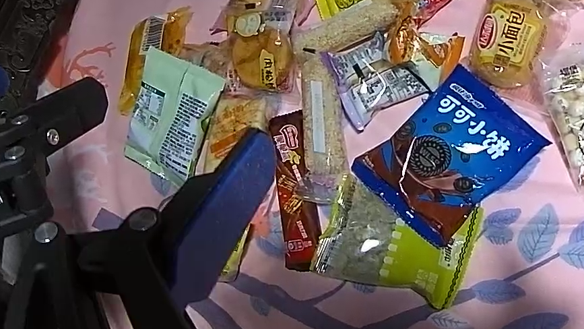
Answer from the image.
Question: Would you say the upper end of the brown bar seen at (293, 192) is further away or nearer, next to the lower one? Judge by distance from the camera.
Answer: further away

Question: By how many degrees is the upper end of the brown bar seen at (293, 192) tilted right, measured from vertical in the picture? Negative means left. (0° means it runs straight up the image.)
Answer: -8

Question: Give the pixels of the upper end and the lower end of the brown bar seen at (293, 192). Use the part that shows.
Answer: (284, 111) and (306, 271)

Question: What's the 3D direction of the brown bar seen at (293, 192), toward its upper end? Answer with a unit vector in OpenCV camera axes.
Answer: x=-0.09, y=-0.94, z=0.34

